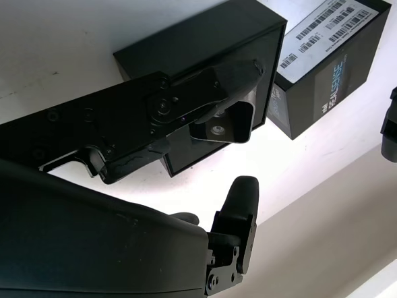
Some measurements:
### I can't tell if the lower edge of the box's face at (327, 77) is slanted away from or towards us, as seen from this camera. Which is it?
away

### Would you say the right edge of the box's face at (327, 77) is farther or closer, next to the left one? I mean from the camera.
farther

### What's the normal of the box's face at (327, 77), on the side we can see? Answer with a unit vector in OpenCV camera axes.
[0.52, 0.68, -0.52]

